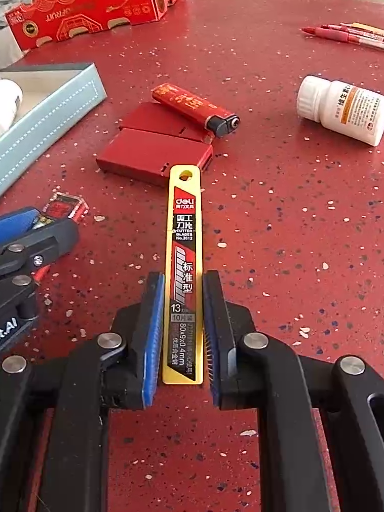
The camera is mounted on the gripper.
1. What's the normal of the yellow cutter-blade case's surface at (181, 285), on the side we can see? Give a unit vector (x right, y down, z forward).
(-0.03, -0.42, -0.91)
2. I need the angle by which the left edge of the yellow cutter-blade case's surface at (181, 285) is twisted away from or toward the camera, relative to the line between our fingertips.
3 deg away from the camera
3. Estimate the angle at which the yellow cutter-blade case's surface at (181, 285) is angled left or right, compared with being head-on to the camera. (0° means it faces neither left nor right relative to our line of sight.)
3 deg left
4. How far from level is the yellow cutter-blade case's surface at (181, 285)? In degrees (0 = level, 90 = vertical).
10 deg
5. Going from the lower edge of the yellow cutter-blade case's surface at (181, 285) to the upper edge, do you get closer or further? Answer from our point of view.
further
